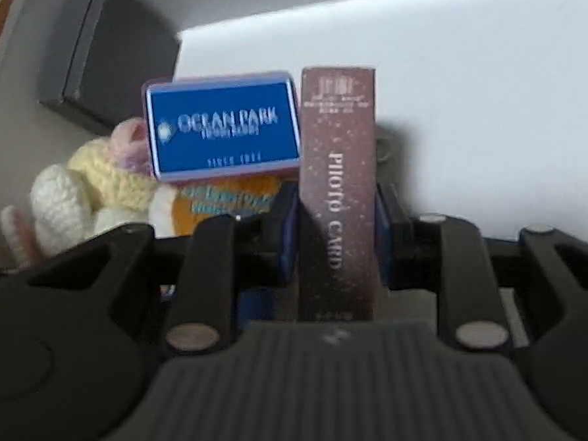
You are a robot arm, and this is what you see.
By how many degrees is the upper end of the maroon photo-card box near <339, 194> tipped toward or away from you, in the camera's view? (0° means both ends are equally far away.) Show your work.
Ends: upper <337, 66>; lower <341, 321>
Axis, lower to upper (right, down, forward): x=0.00, y=-1.00, z=0.00
Result: Away by 3 degrees.
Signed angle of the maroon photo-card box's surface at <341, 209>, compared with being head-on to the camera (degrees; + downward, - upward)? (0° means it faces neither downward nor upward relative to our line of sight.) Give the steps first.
Normal (right, down, forward): x=-0.08, y=0.01, z=-1.00
Result: -1
